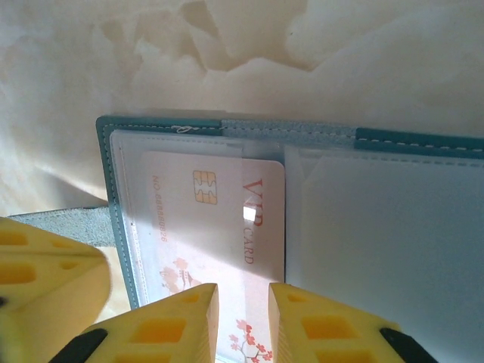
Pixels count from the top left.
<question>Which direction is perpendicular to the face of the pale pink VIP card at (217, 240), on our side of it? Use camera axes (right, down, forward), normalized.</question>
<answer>[-0.44, 0.27, -0.85]</answer>
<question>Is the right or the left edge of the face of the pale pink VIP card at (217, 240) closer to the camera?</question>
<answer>The right edge</answer>
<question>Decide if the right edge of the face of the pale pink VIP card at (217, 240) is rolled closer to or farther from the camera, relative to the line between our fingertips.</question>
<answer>Closer to the camera</answer>
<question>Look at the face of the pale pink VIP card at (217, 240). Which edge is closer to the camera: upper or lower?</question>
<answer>The upper edge</answer>
